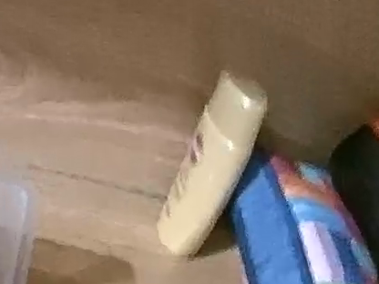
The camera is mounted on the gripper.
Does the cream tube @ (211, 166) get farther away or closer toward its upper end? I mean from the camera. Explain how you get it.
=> Ends: upper (246, 78); lower (171, 252)
Axis, lower to upper (right, down, forward): (0.36, -0.82, -0.44)
Result: Closer.
